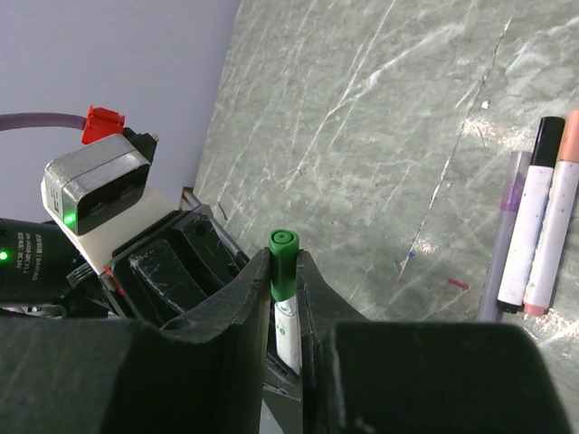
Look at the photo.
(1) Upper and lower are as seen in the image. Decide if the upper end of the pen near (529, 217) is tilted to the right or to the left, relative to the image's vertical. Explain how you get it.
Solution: Ends: upper (553, 116); lower (506, 311)
Result: Right
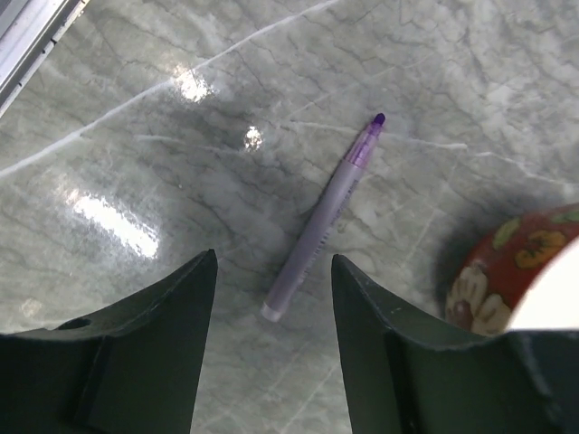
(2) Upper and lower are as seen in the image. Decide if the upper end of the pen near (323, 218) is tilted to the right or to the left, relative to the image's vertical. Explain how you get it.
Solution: Ends: upper (381, 113); lower (267, 319)
Result: Right
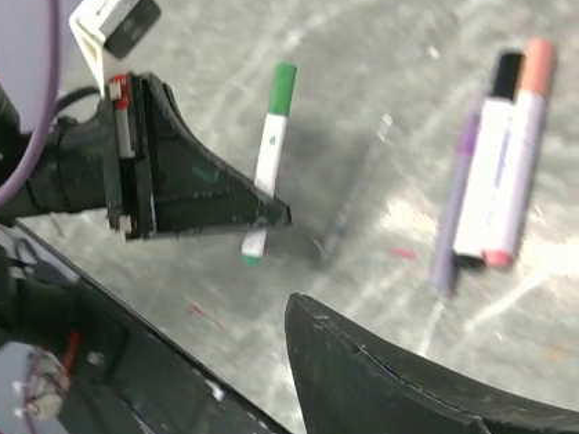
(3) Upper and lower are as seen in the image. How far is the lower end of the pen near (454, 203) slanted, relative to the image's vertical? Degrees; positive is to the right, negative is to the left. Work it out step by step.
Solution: Ends: lower (436, 294); upper (472, 108)
Result: -11
